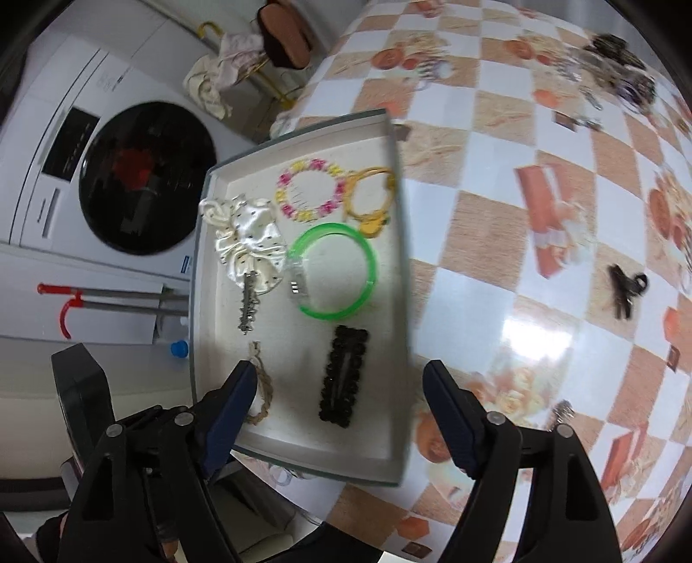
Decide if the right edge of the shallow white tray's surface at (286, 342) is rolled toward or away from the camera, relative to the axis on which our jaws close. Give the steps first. Normal (right, down, forward): x=-0.36, y=-0.14, z=-0.92
Line between the fingertips: x=1.00, y=0.00, z=0.03
Result: Toward the camera.
